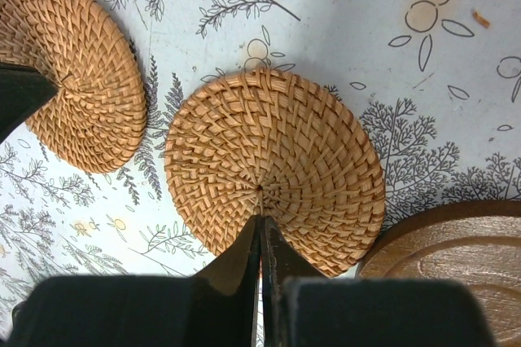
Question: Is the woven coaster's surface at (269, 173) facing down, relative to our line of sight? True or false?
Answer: true

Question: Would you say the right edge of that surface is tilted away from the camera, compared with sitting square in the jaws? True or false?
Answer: false

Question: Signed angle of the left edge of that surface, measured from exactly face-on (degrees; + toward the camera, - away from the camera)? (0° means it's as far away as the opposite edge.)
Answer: -23

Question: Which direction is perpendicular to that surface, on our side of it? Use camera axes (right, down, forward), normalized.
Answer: [-0.38, 0.39, -0.84]

